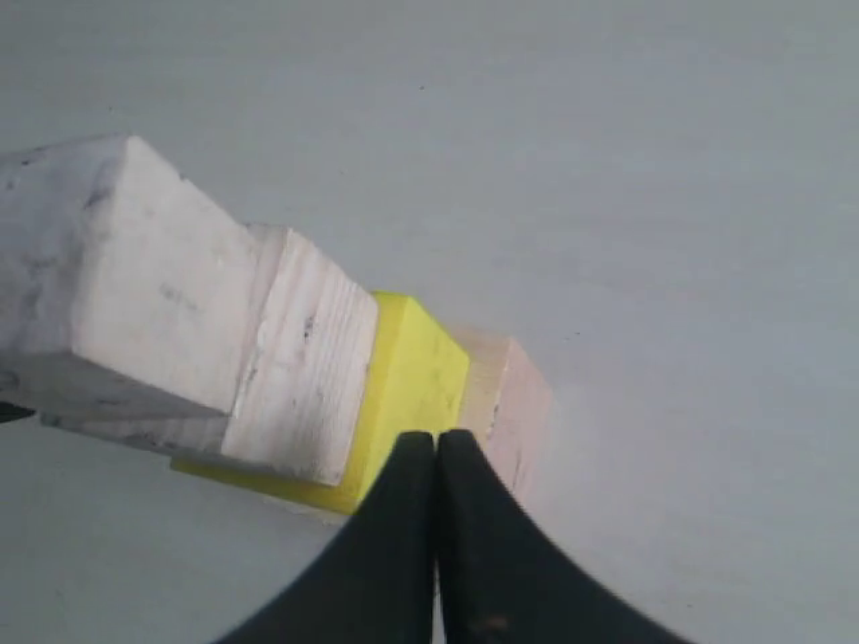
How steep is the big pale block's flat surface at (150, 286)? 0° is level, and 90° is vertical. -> 88 degrees
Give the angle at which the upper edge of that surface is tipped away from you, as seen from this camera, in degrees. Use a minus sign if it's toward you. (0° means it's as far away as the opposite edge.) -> -2
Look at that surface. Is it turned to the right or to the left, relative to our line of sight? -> right
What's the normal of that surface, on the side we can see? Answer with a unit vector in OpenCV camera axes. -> [0.92, 0.05, -0.39]
